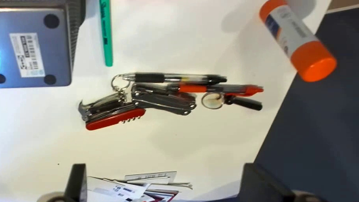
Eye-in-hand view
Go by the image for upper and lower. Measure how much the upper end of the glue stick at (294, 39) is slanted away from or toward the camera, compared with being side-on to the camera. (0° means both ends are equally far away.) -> 41° away
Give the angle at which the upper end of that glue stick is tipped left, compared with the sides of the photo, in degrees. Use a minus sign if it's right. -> 38
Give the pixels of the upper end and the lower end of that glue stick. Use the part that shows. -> (265, 2) and (324, 77)
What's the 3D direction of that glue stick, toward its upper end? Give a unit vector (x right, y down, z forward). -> [-0.25, -0.73, 0.64]
